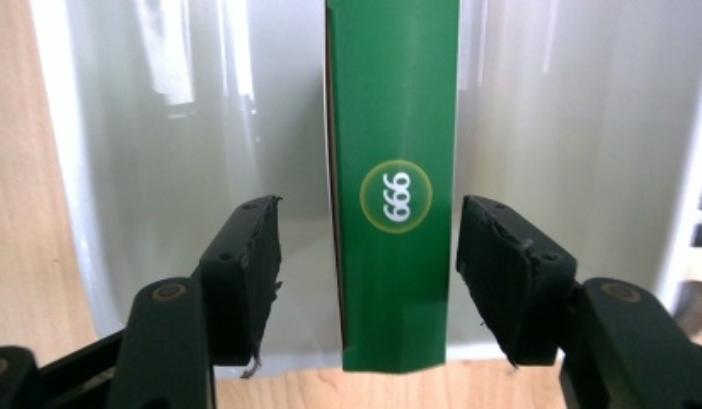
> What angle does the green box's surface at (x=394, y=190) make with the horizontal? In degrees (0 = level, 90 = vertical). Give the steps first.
Normal (right, down, forward): x=0.02, y=0.20, z=-0.98
Up: x=0.09, y=0.24, z=-0.97
Result: 4°
